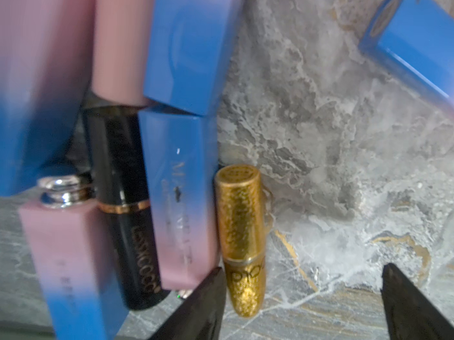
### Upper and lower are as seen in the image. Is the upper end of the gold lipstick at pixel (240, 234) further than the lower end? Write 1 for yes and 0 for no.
0

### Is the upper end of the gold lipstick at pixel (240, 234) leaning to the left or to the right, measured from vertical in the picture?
left

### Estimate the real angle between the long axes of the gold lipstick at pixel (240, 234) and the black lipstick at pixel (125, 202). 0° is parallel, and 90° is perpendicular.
6°

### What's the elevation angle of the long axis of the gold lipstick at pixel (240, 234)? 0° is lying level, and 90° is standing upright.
2°

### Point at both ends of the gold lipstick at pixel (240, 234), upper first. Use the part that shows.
(230, 165) and (253, 316)

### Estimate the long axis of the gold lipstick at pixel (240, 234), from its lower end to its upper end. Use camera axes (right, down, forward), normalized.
x=-0.16, y=-0.92, z=-0.36

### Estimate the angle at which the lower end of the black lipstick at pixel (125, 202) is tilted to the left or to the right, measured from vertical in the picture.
right by 12°

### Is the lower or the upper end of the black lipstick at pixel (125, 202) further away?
lower

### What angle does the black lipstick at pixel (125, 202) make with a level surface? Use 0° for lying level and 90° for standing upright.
2°

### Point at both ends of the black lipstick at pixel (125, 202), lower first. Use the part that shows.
(148, 309) and (102, 98)

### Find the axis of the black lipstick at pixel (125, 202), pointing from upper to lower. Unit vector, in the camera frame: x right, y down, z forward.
x=0.06, y=0.92, z=0.40

